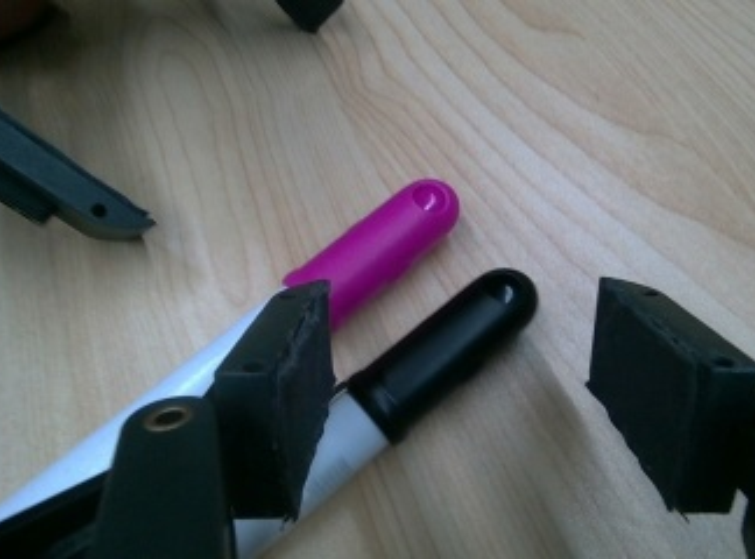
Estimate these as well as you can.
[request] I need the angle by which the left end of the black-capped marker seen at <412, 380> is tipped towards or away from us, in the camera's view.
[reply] 7° towards.
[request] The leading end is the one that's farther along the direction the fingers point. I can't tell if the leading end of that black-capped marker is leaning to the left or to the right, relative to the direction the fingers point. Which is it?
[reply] Right.
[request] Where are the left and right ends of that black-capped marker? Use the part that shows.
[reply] <288, 494> and <525, 276>
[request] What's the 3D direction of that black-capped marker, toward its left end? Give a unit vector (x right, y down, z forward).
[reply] [-0.75, 0.63, -0.19]
